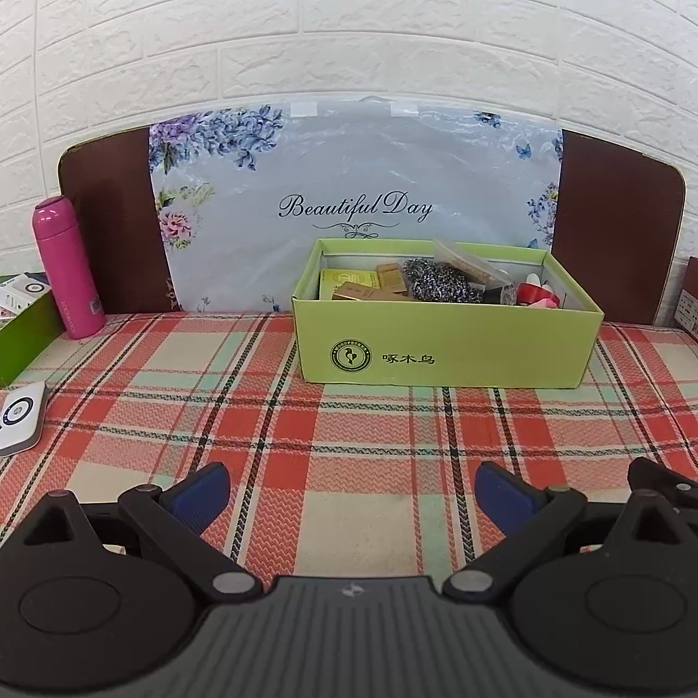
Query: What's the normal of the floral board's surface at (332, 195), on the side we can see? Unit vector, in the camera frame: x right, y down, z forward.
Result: [-0.05, 0.54, -0.84]
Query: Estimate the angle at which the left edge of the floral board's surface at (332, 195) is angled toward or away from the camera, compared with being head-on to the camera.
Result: 5° away.
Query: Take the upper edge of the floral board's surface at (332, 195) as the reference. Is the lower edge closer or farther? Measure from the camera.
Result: Farther.
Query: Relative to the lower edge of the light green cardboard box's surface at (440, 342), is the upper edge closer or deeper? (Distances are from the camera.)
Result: Closer.
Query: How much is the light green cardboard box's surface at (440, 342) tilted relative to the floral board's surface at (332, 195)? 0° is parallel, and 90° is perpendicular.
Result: 3°.
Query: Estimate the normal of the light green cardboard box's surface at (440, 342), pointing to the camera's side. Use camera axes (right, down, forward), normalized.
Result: [-0.07, 0.58, -0.81]
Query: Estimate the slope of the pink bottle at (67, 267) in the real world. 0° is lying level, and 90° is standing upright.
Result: 89°.
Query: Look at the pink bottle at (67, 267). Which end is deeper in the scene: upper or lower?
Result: Lower.
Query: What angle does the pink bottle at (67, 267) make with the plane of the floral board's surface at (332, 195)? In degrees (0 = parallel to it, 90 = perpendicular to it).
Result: 3°.
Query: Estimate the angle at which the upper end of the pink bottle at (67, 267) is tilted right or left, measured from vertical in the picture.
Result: 17° left.
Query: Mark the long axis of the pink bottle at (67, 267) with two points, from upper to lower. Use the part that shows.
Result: (49, 198) and (91, 336)
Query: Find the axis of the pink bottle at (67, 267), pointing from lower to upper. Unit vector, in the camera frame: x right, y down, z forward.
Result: [0.00, -0.81, -0.59]
